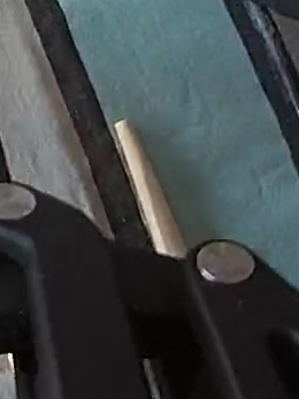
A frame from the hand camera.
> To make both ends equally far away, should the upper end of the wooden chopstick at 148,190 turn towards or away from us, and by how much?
turn it 4 degrees towards us
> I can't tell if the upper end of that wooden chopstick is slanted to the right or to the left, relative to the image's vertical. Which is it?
to the left
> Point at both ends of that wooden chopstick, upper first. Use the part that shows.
119,119 and 175,261
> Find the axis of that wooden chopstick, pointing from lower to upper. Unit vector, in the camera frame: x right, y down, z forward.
(-0.39, -0.92, 0.05)
